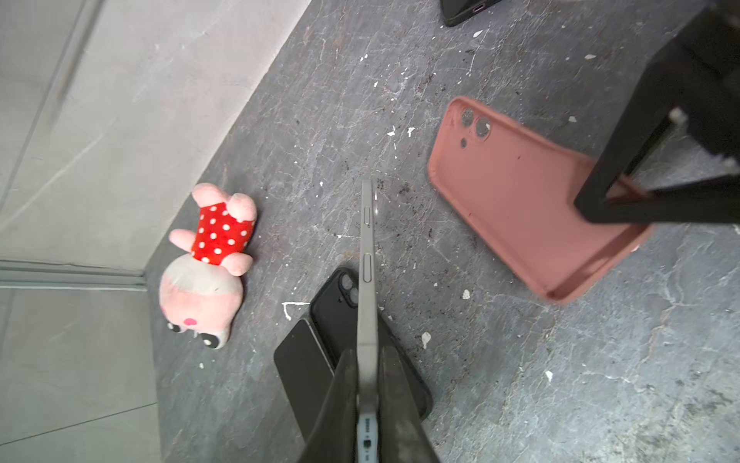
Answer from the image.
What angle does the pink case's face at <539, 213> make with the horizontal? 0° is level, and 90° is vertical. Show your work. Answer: Normal (right, down, forward): [-0.68, 0.00, -0.73]
Up: [-0.54, -0.19, -0.82]
Result: 15°
